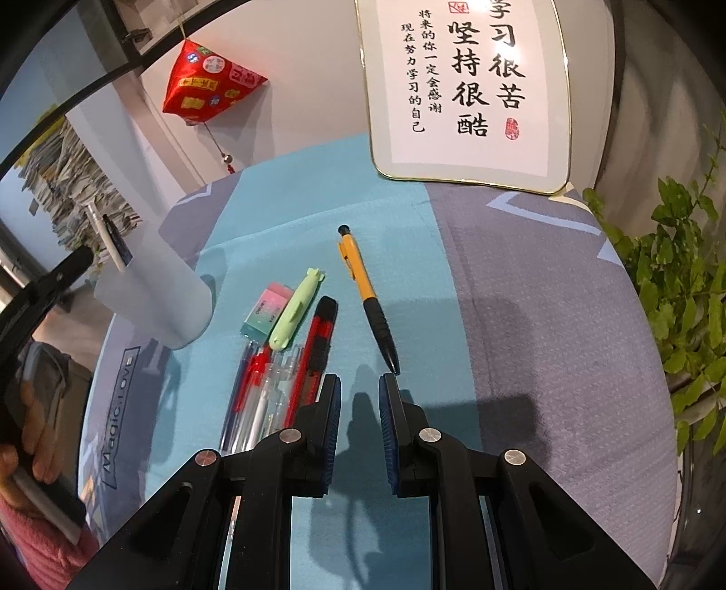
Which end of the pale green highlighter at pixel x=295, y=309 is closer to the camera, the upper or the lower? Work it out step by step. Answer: Ends: lower x=273, y=350; upper x=318, y=269
Axis, upper to lower (right, down, forward): x=-0.39, y=0.81, z=-0.44
Result: Lower
